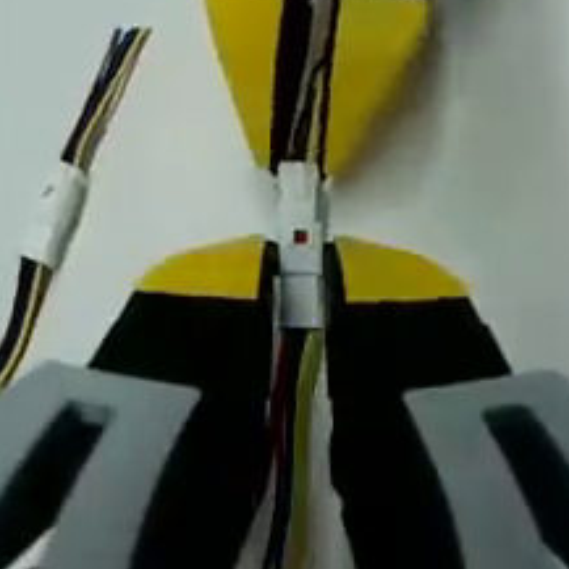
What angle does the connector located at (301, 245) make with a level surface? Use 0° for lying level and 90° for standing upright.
1°
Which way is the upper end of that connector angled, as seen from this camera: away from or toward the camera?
away from the camera
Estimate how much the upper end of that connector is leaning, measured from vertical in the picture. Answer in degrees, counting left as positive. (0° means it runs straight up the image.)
1
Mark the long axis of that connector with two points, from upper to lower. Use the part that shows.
(300, 163) and (303, 327)
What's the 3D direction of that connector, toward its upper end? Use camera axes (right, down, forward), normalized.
(0.00, -0.97, 0.24)
